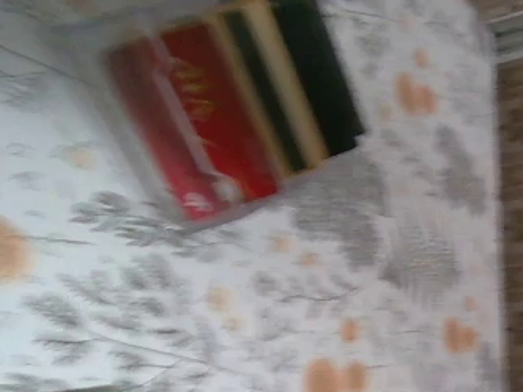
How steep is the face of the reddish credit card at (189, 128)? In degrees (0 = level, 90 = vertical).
63°.
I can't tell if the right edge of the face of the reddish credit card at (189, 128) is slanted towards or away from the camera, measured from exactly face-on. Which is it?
Towards.
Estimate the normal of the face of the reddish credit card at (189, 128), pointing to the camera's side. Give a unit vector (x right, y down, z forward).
[-0.21, 0.17, -0.96]
